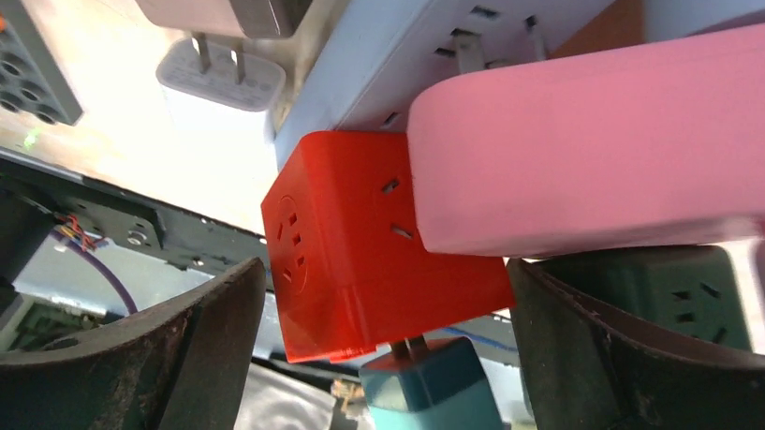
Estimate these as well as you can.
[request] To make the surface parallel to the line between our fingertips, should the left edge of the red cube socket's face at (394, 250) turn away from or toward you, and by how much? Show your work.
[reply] Normal (right, down, forward): [0.41, -0.29, -0.87]
Line between the fingertips: [1.00, 0.01, -0.03]
Result: turn it 25 deg away from me
